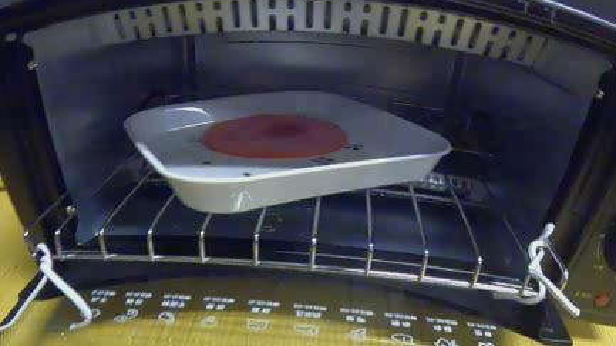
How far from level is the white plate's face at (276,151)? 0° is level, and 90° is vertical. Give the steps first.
Normal (right, down, forward): x=0.06, y=-0.90, z=-0.44
Up: x=0.08, y=-0.91, z=-0.40
Result: 3°
